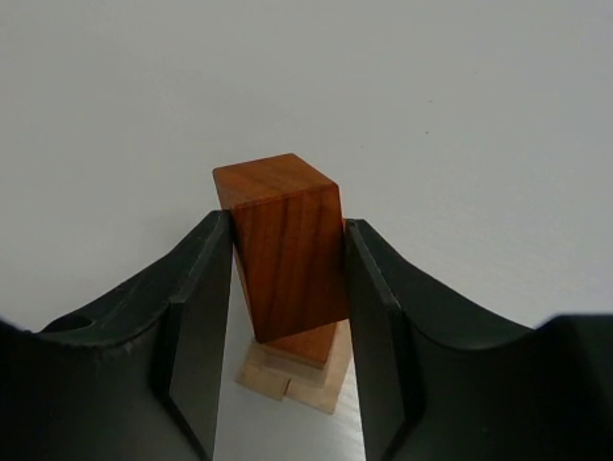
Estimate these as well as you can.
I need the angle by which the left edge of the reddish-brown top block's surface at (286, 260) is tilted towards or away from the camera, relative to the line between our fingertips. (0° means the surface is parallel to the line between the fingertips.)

towards by 13°

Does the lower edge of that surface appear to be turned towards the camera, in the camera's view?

no

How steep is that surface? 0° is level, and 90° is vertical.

42°

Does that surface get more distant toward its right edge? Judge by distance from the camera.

yes

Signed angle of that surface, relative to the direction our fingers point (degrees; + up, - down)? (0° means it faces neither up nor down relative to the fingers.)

37

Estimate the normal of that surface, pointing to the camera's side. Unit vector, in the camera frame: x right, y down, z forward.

x=0.26, y=0.33, z=-0.91

